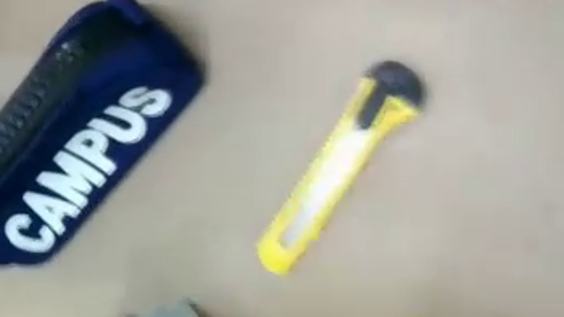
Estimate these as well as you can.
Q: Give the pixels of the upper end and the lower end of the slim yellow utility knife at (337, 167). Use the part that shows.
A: (404, 65) and (264, 266)
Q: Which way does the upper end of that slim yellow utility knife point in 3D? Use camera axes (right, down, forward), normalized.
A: (0.56, -0.81, -0.17)
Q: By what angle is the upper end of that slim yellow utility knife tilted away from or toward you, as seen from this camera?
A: toward by 7°
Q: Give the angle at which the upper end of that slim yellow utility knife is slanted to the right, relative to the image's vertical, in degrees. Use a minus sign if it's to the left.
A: 35
